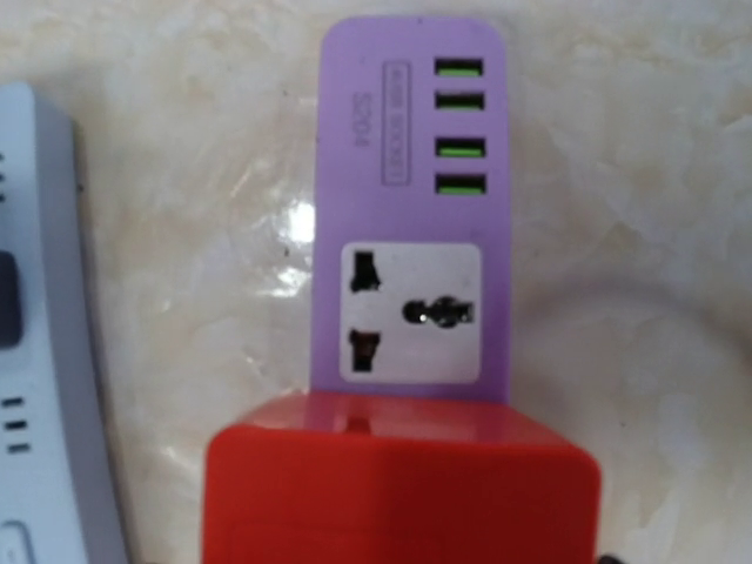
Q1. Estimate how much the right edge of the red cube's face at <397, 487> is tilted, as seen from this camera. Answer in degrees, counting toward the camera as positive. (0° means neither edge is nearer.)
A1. 0

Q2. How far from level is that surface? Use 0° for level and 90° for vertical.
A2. 1 degree.

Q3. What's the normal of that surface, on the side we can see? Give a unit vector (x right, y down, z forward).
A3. [-0.03, -0.07, -1.00]

